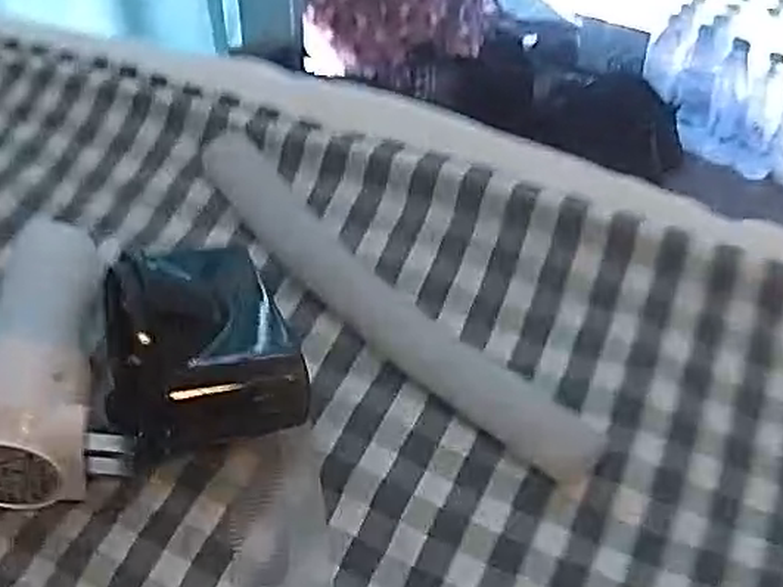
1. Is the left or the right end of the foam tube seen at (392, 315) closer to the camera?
right
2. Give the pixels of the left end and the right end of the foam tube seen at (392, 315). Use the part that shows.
(199, 157) and (581, 479)
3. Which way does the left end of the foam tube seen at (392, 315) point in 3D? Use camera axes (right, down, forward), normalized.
[-0.68, -0.56, 0.48]
